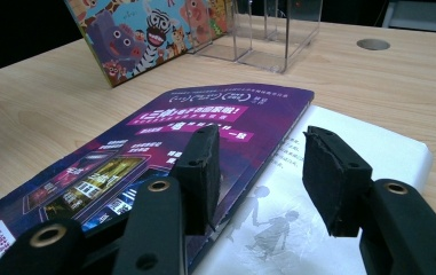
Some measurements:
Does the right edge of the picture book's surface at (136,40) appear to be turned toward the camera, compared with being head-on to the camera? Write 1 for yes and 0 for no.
0
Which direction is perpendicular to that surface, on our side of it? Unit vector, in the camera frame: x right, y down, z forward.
x=0.74, y=0.34, z=-0.58
